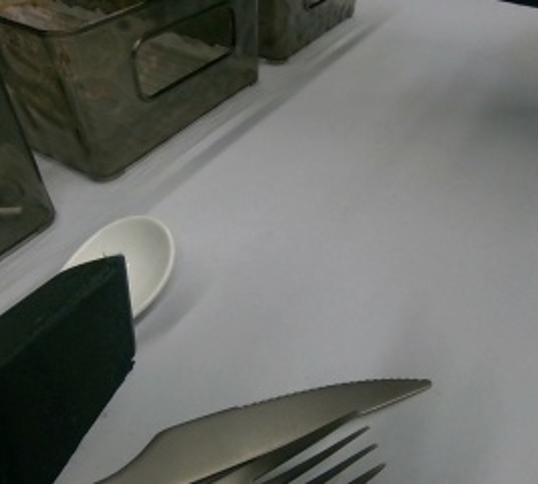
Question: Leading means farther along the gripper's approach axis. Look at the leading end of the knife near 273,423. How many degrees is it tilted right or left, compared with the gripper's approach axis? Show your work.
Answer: Ends: right 428,377; left 98,473
Axis, left to right (right, down, forward): [0.96, -0.17, 0.20]
Fingers: [0.08, -0.30, 0.95]
Result: right by 71 degrees

